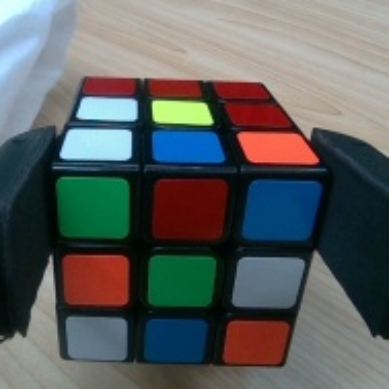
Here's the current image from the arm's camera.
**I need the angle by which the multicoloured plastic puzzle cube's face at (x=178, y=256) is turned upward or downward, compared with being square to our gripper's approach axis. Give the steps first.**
Normal (right, down, forward): x=0.11, y=0.55, z=-0.83
Fingers: x=-0.12, y=-0.42, z=0.90
Result: 9 degrees down.

